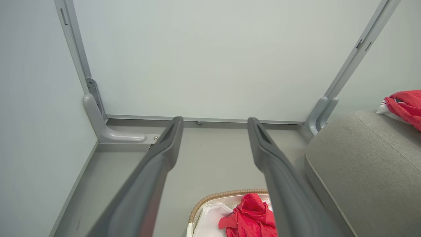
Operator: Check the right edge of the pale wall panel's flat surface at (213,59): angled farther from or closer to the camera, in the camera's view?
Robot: Farther
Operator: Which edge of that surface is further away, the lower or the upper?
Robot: Lower
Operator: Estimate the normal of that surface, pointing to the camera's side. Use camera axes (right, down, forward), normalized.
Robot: x=0.14, y=0.64, z=-0.75
